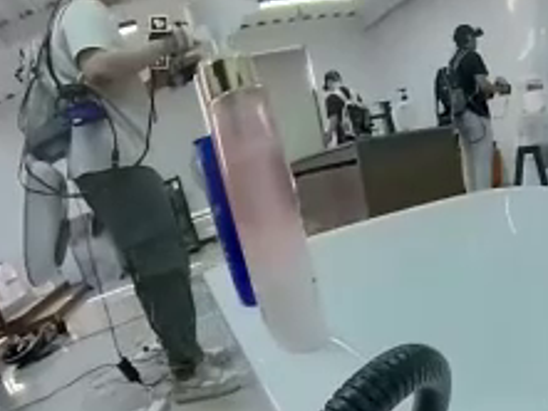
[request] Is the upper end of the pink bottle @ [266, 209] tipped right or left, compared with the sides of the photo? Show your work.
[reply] Ends: upper [227, 55]; lower [302, 351]
Result: left
